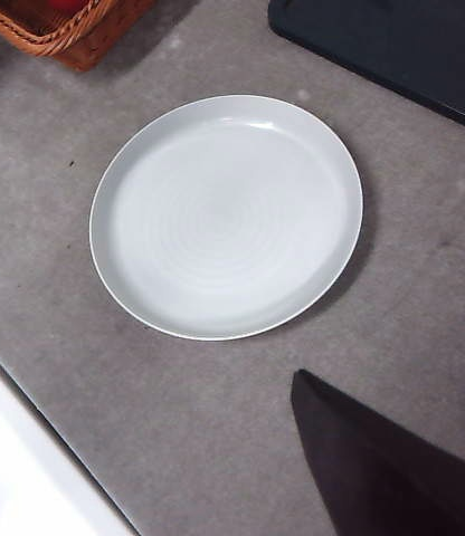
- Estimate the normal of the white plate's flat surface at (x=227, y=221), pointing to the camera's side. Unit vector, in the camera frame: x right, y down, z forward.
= [-0.15, -0.33, -0.93]
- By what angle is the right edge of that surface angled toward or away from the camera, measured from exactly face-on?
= toward by 10°
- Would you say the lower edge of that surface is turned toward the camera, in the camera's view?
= yes
